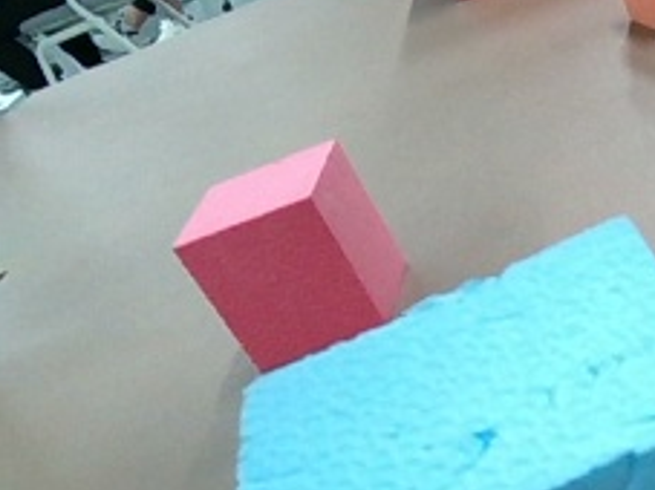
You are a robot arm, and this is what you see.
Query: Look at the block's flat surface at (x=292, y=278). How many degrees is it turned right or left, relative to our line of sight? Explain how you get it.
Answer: Normal (right, down, forward): x=-0.19, y=0.43, z=-0.88
Result: Left by 14°
